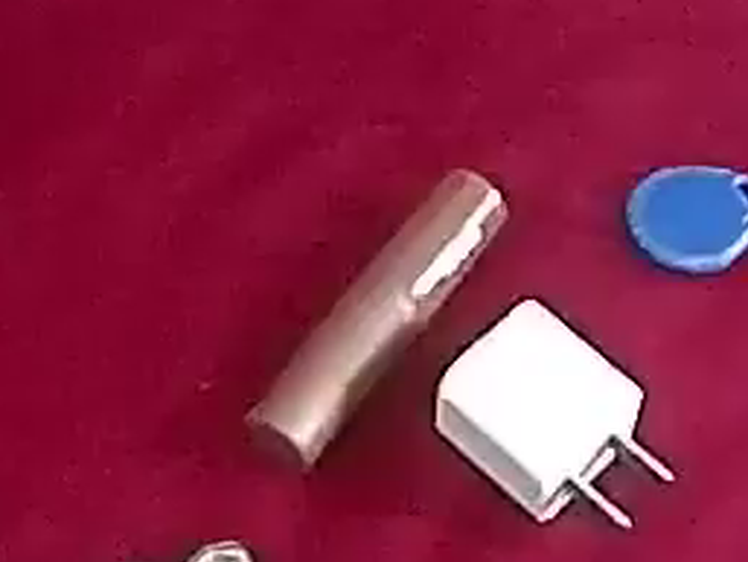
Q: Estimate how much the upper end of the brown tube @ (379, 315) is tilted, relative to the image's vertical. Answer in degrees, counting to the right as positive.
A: 40
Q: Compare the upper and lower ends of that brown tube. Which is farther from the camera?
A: upper
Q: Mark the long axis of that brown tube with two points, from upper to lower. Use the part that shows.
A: (490, 182) and (268, 448)
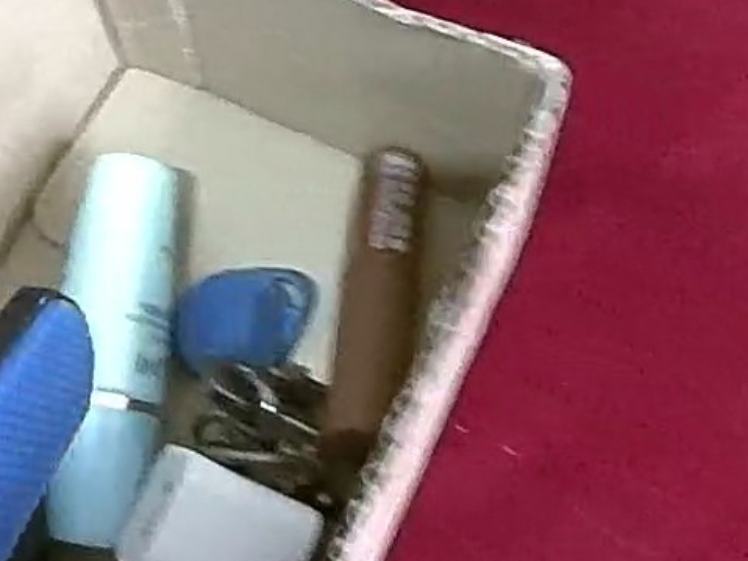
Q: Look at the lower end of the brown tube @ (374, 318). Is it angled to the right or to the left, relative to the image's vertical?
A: left
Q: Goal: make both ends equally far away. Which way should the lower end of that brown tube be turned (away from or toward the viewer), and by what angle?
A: turn it away from the viewer by 29 degrees
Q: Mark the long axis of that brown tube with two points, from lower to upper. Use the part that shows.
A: (348, 488) and (402, 148)
